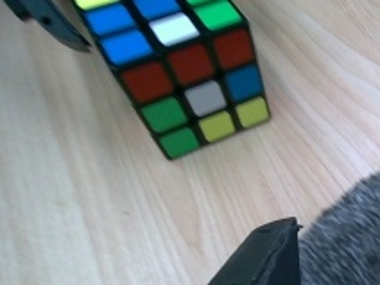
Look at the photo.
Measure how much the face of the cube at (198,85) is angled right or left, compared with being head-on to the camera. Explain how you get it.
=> Normal (right, down, forward): [0.30, 0.59, -0.75]
Result: 21° right.
